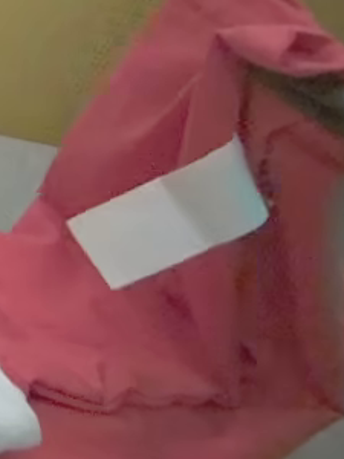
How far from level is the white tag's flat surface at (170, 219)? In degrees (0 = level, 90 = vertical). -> 77 degrees.
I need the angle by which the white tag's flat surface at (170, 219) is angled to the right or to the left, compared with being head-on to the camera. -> 3 degrees right.
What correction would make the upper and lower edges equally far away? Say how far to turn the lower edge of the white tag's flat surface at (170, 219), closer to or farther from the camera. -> Turn it 5 degrees closer to the camera.
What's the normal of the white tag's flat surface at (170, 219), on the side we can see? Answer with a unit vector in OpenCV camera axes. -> (0.05, 0.10, -0.99)
